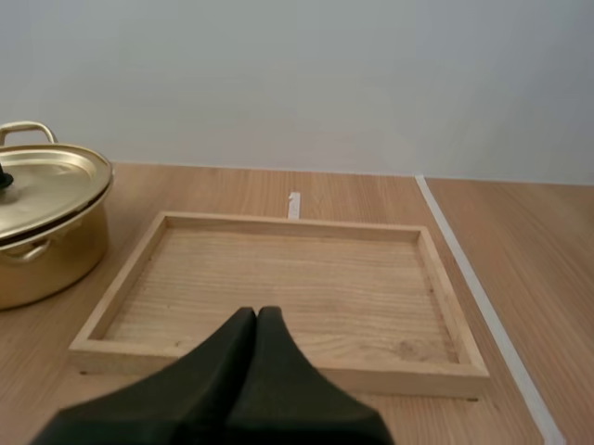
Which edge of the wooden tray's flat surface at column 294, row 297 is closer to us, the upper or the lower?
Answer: lower
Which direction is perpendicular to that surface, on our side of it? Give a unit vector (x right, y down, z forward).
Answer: x=0.03, y=-0.82, z=-0.58
